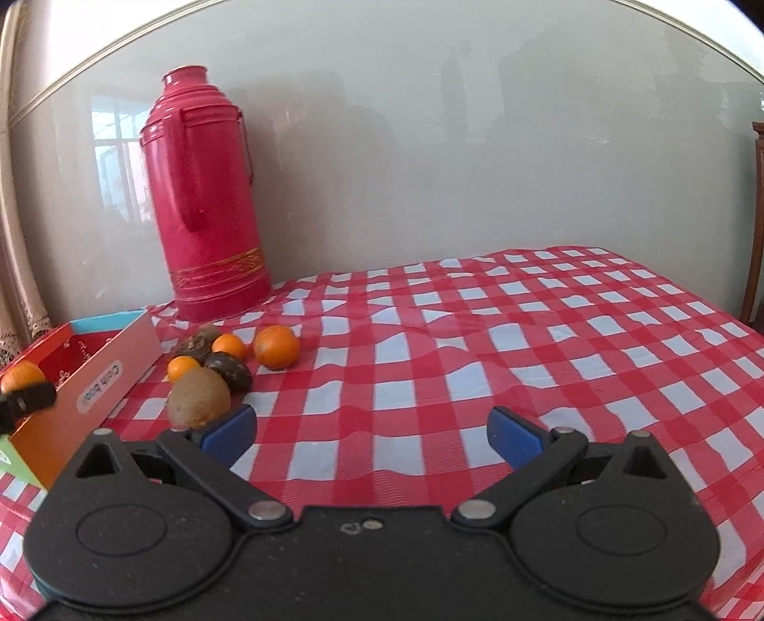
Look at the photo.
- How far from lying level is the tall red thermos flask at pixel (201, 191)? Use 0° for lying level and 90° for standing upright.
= 87 degrees
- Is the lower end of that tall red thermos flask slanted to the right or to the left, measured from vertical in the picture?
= right
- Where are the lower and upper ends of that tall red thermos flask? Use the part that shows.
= (227, 317) and (189, 65)
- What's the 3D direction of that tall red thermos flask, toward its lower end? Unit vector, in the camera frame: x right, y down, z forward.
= [0.06, 0.91, 0.41]
